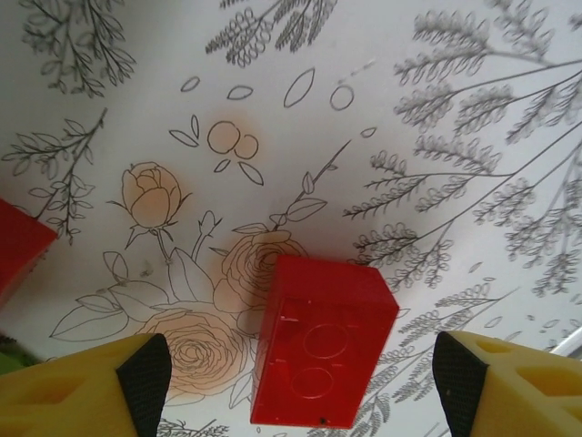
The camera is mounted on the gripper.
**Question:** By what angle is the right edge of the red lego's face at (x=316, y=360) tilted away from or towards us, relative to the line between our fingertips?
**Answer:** 7 degrees away

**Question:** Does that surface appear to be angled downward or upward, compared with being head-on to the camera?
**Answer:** Down

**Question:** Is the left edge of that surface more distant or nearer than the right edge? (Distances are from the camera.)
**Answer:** Nearer

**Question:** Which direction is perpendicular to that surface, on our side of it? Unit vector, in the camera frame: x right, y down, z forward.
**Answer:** [0.10, 0.37, -0.92]

